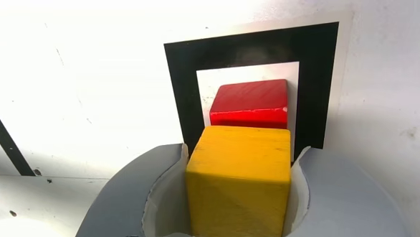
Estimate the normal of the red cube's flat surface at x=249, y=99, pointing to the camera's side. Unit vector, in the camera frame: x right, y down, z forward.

x=-0.16, y=-0.88, z=-0.44

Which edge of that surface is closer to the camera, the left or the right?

The right edge

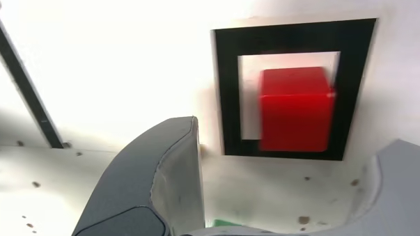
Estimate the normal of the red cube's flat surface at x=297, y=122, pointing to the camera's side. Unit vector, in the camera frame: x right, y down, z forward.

x=-0.19, y=0.54, z=-0.82

